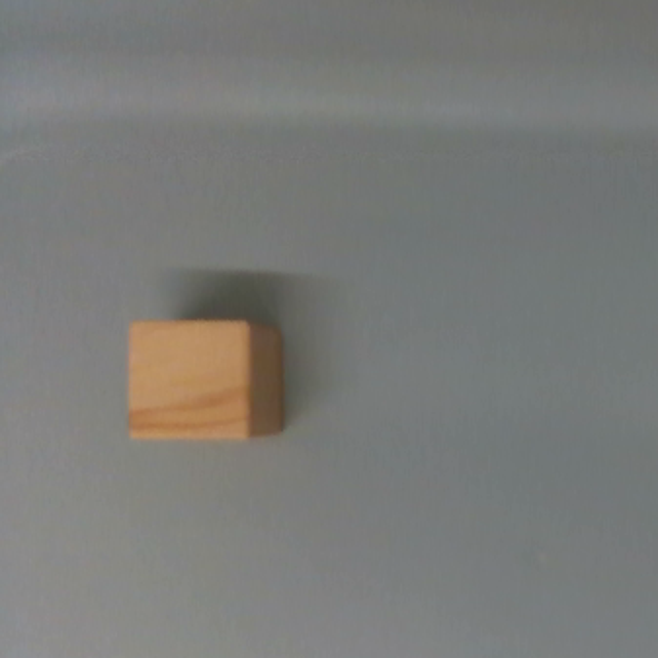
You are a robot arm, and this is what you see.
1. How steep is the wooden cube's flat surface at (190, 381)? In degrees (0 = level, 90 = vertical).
0°
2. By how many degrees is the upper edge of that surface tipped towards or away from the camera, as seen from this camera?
1° away from the camera
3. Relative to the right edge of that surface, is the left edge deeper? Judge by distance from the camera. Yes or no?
Yes
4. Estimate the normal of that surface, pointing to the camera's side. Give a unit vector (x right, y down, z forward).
[-0.23, -0.06, -0.97]
